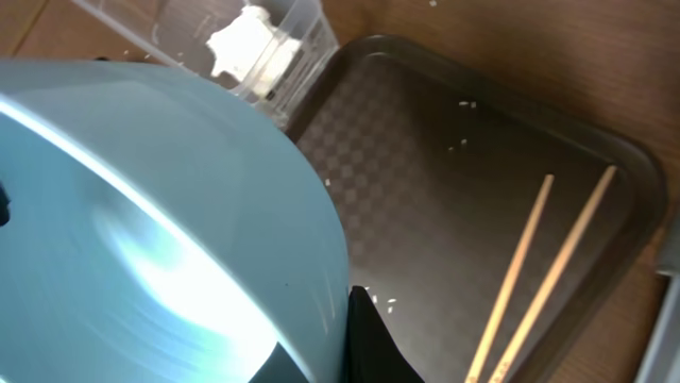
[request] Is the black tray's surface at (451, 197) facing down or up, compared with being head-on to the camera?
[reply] up
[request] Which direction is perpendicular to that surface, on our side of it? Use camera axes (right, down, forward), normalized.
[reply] (-0.33, -0.20, -0.92)
